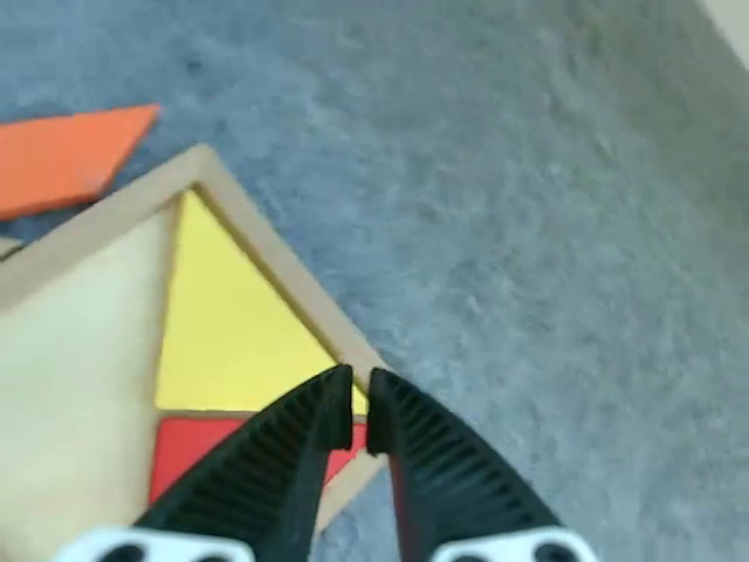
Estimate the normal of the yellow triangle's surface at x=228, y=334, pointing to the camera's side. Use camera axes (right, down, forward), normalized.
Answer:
[0.29, -0.20, -0.94]
